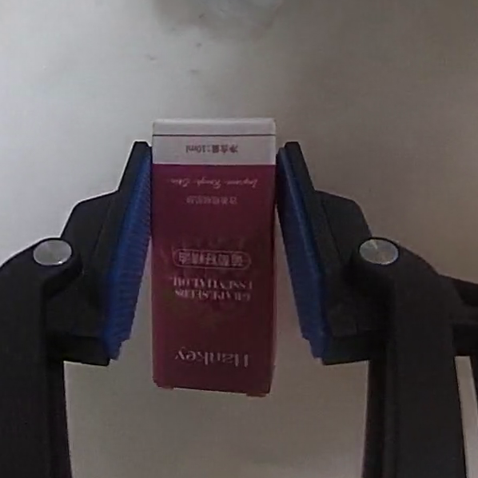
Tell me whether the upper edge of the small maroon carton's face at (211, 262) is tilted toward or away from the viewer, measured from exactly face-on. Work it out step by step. Normal (right, down, forward): x=-0.13, y=0.12, z=-0.98
Result: Toward the viewer
